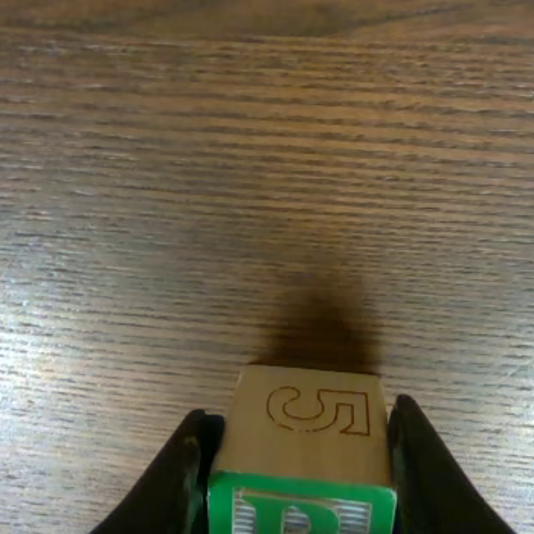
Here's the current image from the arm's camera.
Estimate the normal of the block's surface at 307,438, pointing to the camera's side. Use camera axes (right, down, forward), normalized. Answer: [0.04, -0.93, -0.35]
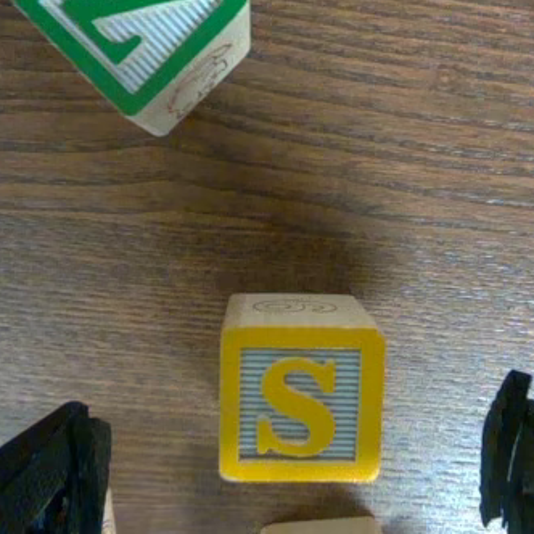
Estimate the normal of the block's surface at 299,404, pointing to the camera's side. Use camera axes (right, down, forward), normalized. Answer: [0.02, 0.13, -0.99]
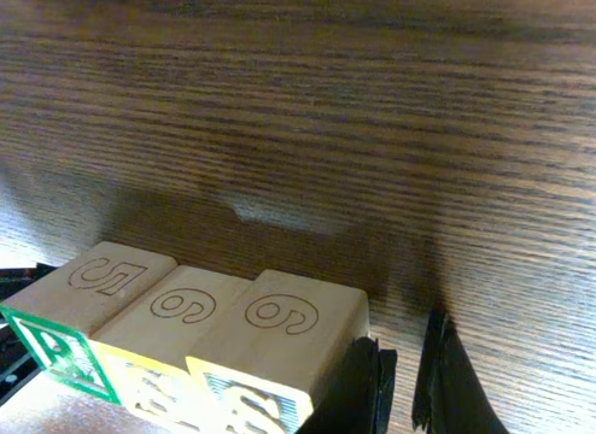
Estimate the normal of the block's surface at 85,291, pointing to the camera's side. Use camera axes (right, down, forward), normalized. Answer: [-0.18, -0.79, -0.58]
